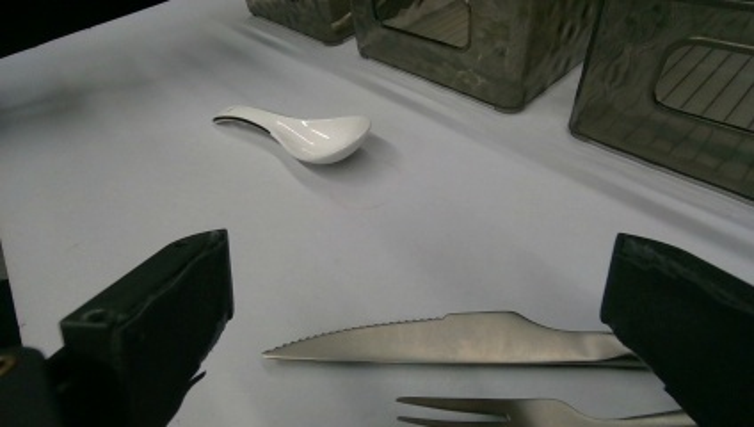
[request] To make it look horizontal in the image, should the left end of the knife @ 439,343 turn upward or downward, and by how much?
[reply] turn it up by 1 deg
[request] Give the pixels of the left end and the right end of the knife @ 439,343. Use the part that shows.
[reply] 264,345 and 639,340
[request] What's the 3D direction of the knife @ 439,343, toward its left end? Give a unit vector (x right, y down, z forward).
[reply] x=-0.99, y=0.06, z=0.16
